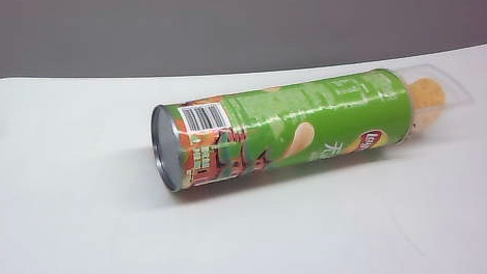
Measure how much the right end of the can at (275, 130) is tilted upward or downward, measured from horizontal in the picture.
12° up
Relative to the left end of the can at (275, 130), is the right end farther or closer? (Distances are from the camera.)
farther
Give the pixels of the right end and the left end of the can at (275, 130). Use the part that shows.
(413, 102) and (154, 155)
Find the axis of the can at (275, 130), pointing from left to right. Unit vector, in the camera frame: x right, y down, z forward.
x=0.88, y=-0.19, z=0.44
